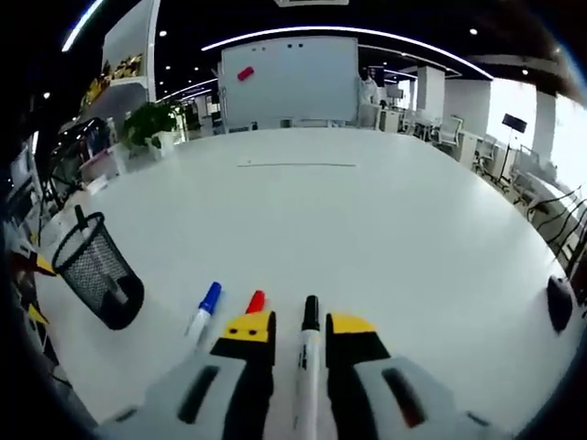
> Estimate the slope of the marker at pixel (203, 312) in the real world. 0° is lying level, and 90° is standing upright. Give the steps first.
Ends: upper (219, 283); lower (189, 340)
Axis, lower to upper (right, down, forward): (0.22, -0.56, 0.80)
Up: (-0.07, -0.81, -0.58)
Result: 2°
